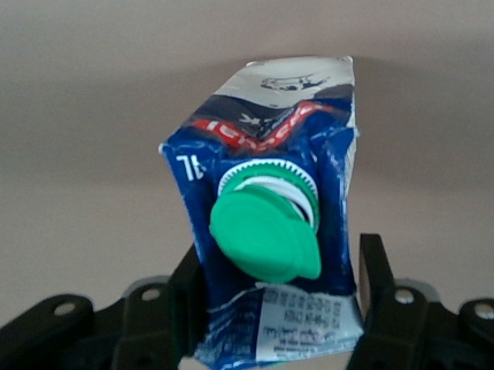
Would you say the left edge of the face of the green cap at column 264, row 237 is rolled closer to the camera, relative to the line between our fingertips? no
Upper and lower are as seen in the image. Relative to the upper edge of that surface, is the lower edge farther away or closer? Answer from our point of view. farther away
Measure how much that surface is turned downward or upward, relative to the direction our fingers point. downward by 15 deg
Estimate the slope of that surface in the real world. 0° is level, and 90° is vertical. 12 deg
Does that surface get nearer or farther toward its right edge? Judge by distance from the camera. nearer
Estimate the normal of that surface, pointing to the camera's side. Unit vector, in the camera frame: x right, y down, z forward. x=-0.29, y=0.53, z=-0.80
